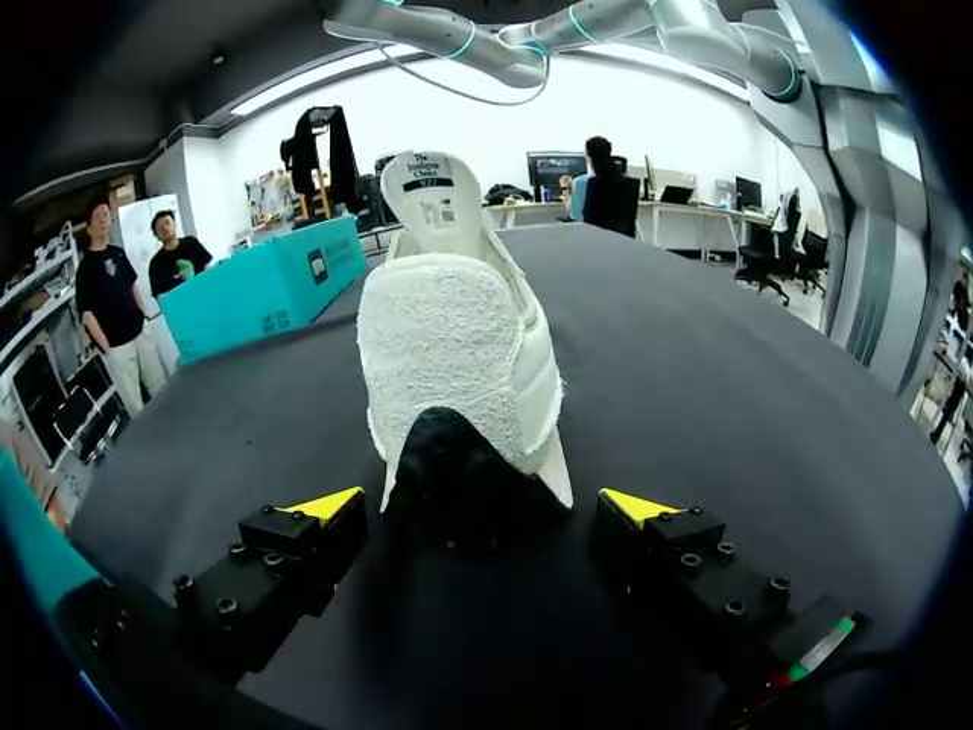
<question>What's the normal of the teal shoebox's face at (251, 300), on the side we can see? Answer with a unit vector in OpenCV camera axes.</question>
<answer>[0.08, 0.51, -0.85]</answer>
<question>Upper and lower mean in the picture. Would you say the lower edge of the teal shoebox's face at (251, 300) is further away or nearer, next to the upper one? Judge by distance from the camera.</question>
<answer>Further away.</answer>
